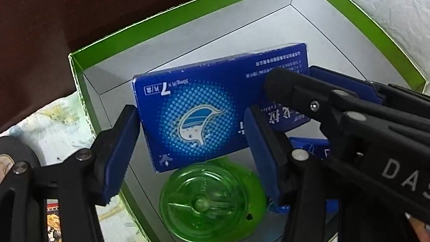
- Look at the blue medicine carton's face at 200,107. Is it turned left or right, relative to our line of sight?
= right
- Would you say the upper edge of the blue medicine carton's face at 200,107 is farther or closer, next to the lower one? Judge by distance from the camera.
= closer
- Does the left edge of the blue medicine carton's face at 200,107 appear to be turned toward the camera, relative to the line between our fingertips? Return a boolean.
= true
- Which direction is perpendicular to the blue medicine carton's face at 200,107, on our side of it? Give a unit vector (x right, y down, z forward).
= [0.34, 0.23, -0.91]
